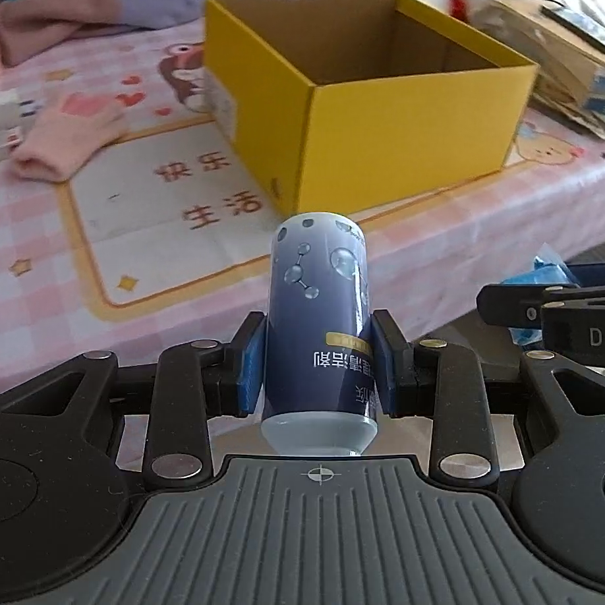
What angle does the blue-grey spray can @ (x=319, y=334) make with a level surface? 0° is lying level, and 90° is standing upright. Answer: 14 degrees
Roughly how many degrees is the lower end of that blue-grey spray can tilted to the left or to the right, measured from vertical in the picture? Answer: left by 1 degree
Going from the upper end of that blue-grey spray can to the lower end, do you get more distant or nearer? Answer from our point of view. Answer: nearer
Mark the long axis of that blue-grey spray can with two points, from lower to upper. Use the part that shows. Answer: (x=318, y=457) and (x=321, y=211)
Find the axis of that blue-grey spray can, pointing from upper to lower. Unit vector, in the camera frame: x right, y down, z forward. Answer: [-0.03, 0.90, -0.43]
